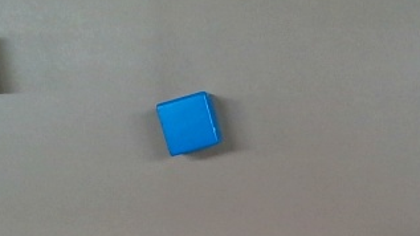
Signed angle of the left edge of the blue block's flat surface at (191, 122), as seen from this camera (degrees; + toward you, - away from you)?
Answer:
-10
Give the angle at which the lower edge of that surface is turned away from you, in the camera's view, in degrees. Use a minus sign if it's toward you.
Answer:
3
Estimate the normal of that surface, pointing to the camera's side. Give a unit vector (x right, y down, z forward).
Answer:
x=-0.15, y=0.04, z=-0.99
